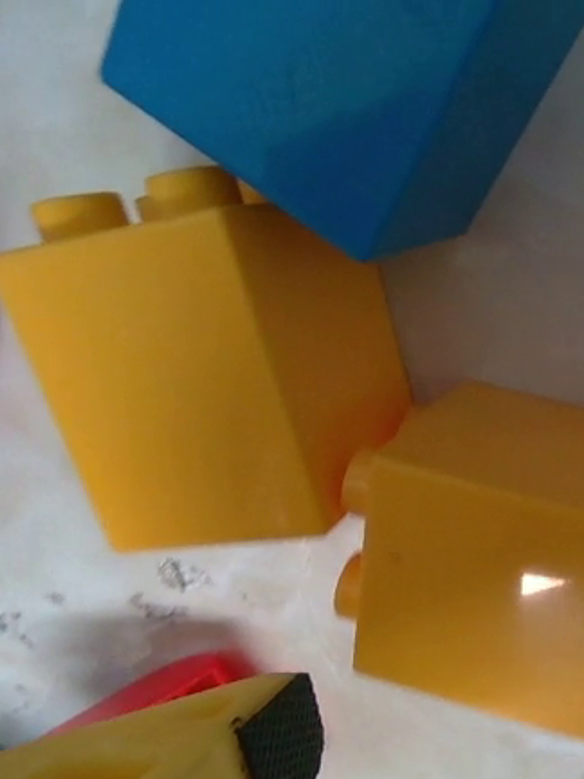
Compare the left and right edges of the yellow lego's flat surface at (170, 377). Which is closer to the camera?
right
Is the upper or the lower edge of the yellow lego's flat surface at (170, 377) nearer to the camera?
upper
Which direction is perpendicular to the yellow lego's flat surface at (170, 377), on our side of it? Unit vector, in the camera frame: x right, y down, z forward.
(-0.51, 0.31, -0.80)
